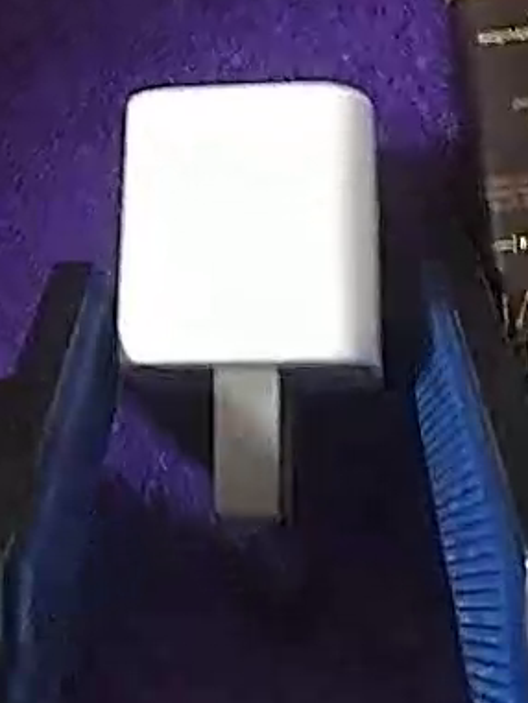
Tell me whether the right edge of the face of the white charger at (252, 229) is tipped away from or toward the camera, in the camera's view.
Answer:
toward the camera
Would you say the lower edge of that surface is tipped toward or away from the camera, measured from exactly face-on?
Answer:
toward the camera
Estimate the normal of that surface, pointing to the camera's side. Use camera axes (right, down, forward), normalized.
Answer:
(-0.14, -0.19, -0.97)
